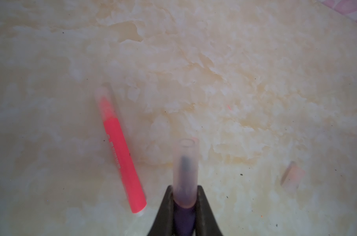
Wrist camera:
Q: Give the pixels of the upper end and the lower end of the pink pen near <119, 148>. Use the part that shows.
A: <99, 87> and <139, 212>
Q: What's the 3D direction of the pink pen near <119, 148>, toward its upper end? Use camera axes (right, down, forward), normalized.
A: x=-0.37, y=-0.92, z=0.13
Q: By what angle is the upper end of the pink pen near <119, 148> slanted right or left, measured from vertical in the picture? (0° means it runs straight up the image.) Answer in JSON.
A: {"direction": "left", "degrees": 18}
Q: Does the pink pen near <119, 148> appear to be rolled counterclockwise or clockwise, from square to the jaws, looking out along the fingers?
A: counterclockwise
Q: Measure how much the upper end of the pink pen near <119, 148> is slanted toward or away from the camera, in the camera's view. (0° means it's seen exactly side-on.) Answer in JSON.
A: {"direction": "away", "degrees": 6}
